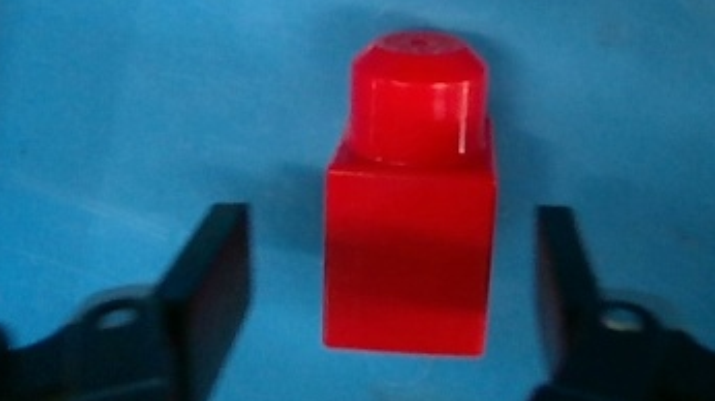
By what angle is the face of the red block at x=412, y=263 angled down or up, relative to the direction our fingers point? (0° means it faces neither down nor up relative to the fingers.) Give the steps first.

Normal (right, down, forward): x=-0.13, y=0.44, z=-0.89
Fingers: x=0.10, y=-0.35, z=0.93
Result: 5° down

